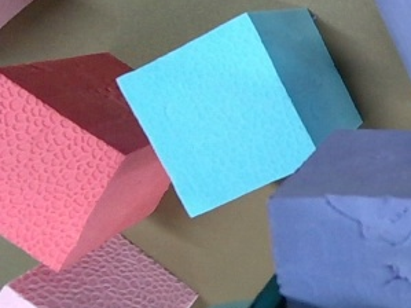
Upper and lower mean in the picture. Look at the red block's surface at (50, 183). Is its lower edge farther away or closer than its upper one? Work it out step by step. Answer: Normal (right, down, forward): (-0.47, 0.28, -0.84)
Result: farther away
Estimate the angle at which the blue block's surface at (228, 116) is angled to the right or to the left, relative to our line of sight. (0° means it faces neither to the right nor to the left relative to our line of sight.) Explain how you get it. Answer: Normal (right, down, forward): (-0.47, 0.27, -0.84)
Result: left by 27°
